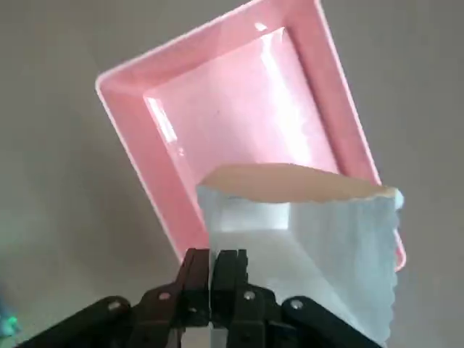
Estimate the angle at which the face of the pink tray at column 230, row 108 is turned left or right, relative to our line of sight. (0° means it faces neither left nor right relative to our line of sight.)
4 degrees left

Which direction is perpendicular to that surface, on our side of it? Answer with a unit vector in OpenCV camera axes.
[-0.07, 0.19, -0.98]

